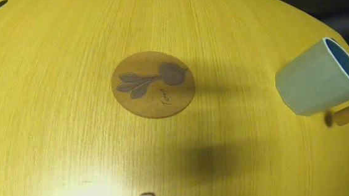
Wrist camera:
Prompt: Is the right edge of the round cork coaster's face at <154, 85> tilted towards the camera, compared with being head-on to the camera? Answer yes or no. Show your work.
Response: Normal (right, down, forward): x=0.23, y=-0.45, z=-0.86
Result: no

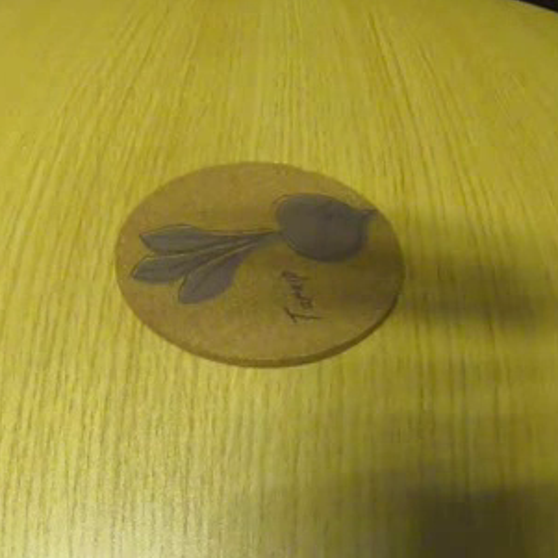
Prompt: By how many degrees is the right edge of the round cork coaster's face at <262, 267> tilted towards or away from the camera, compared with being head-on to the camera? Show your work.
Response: Normal (right, down, forward): x=0.09, y=-0.56, z=-0.82
Result: 5° away

